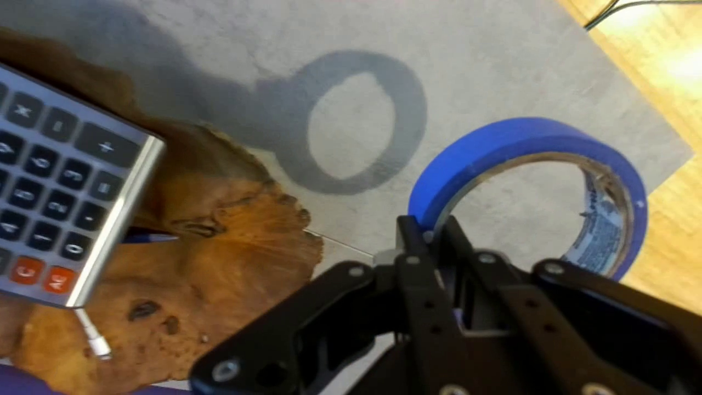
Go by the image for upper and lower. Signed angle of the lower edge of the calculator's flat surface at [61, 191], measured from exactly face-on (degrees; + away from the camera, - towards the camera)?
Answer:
15
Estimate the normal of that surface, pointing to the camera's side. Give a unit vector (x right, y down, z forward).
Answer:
[0.39, 0.27, -0.88]
